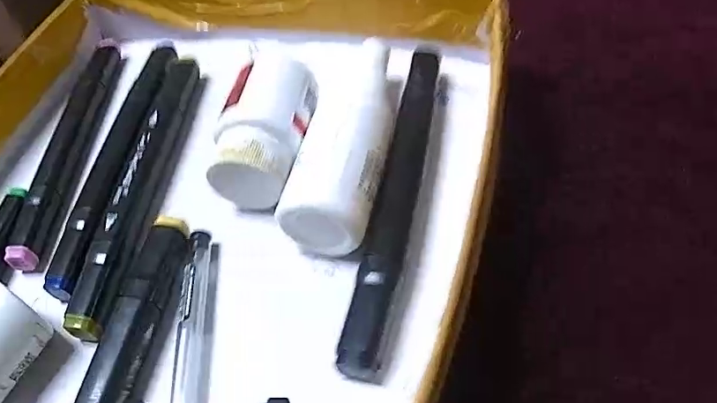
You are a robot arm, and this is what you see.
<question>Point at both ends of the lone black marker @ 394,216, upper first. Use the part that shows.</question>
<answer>427,50 and 349,379</answer>
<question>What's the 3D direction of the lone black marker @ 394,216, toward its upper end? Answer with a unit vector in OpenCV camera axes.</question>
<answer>[0.23, -0.79, 0.56]</answer>
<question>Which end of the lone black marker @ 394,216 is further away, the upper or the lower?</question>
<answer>Upper.</answer>
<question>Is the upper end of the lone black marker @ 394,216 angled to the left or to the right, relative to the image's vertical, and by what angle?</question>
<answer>13 degrees right.</answer>
